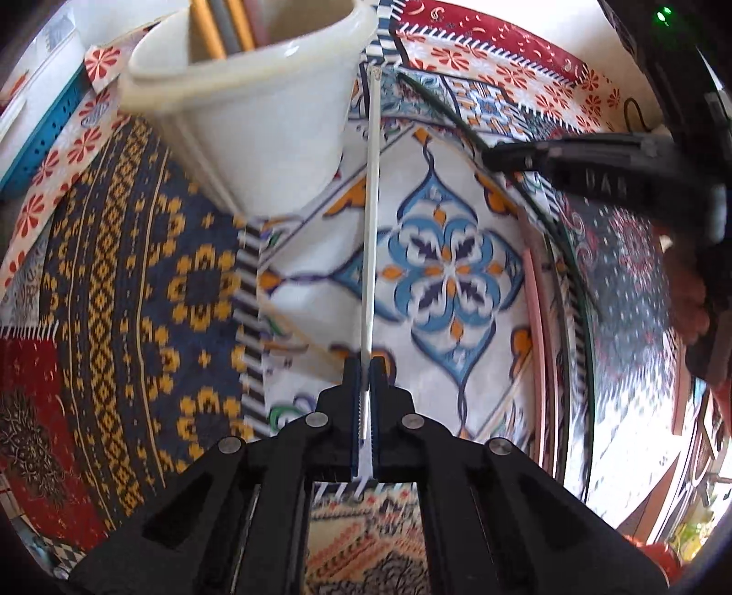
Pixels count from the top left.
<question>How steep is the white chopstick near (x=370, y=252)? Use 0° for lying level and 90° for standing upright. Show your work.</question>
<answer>Ends: lower (x=362, y=440); upper (x=376, y=65)
Axis, upper to lower (right, down, forward): x=-0.04, y=0.97, z=-0.23
Up: x=0.16, y=-0.17, z=-0.97
Result: 3 degrees.</answer>
